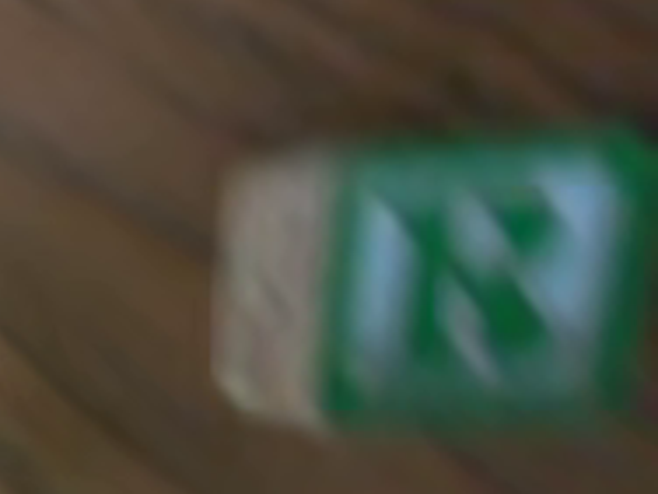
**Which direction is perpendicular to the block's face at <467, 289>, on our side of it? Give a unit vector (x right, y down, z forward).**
x=0.37, y=0.00, z=-0.93

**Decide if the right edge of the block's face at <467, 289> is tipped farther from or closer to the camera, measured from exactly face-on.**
Farther.

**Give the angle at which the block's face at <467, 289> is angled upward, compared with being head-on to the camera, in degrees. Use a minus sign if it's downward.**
-2

